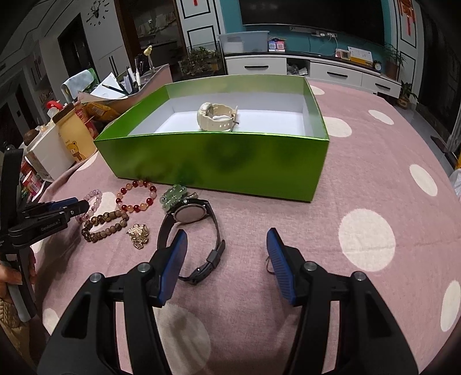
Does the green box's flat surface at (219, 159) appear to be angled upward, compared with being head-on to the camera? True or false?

false

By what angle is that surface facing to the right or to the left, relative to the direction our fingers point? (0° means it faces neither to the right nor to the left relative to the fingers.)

left by 19°

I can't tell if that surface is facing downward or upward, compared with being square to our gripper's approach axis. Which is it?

down

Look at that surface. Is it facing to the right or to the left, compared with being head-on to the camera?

left

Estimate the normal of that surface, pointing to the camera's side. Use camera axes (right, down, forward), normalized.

x=-0.26, y=0.75, z=-0.61

